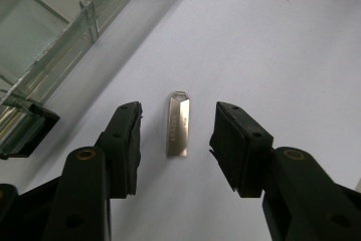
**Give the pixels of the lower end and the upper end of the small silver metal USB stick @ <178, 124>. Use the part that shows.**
<176, 157> and <179, 92>

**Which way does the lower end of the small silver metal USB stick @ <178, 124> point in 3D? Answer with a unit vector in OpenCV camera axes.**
[-0.04, 1.00, -0.04]

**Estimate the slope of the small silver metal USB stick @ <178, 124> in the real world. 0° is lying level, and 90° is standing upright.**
2°

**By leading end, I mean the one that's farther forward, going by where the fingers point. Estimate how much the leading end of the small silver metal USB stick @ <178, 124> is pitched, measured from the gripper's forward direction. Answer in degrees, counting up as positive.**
70

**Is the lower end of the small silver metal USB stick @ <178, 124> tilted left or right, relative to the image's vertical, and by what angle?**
left by 2°

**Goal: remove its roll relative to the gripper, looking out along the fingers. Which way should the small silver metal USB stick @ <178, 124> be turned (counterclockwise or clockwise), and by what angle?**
turn it counterclockwise by 3°

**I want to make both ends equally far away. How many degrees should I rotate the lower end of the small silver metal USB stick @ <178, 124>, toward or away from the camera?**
turn it away from the camera by 1°

